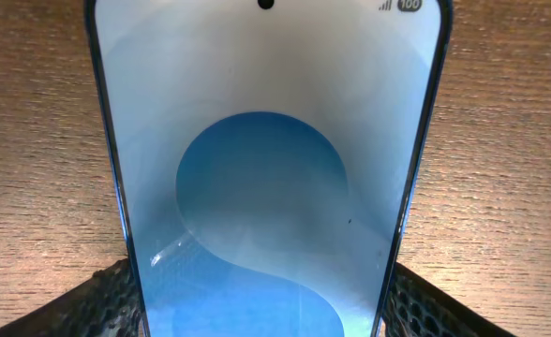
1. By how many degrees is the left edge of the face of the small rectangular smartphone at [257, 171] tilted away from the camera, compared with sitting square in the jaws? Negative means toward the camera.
-2
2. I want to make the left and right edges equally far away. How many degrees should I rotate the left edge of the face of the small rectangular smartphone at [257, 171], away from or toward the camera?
0 degrees
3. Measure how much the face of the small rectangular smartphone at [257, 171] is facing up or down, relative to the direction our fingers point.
7 degrees up
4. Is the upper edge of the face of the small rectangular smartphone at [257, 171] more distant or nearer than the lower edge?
nearer
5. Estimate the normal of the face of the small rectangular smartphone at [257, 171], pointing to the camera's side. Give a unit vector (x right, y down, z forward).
x=0.05, y=0.33, z=-0.94
